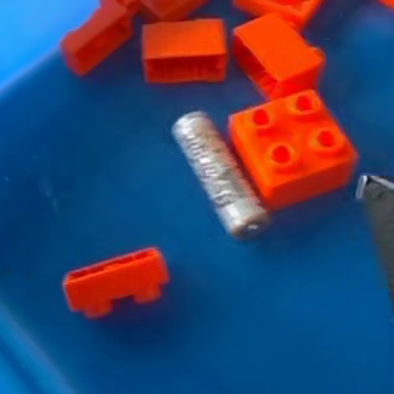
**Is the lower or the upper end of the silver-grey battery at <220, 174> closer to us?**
The lower end.

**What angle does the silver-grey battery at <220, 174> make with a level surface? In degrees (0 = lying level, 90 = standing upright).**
0 degrees.

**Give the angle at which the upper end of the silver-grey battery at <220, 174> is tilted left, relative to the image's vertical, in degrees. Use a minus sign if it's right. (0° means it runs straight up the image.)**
31

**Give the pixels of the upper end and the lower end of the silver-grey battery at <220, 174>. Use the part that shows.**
<184, 115> and <256, 234>

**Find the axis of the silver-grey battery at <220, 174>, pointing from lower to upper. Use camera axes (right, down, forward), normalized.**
[-0.43, -0.79, 0.44]

